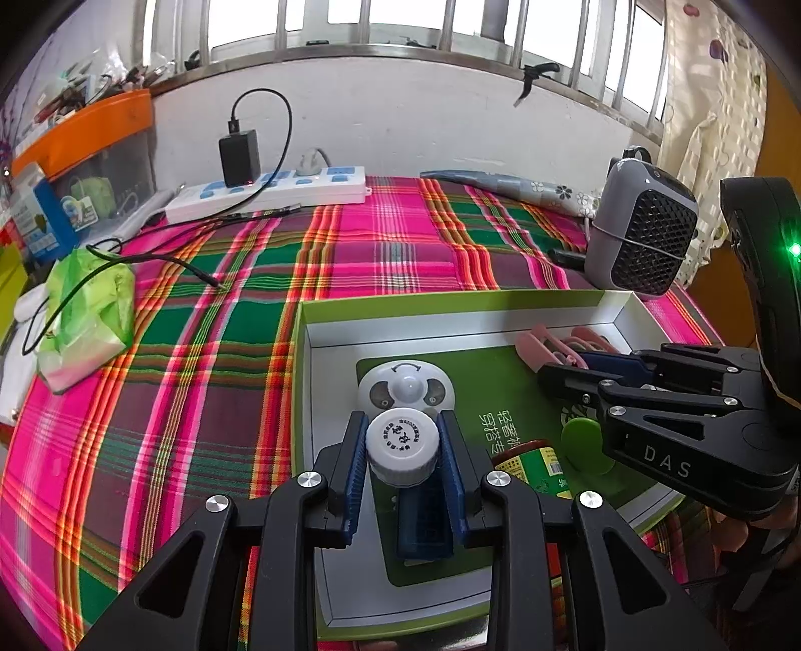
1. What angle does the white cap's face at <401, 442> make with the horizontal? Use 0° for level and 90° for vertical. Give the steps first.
Normal (right, down, forward): [-0.03, -0.65, -0.76]
Up: [0.08, -0.71, -0.70]
Result: 8 degrees.
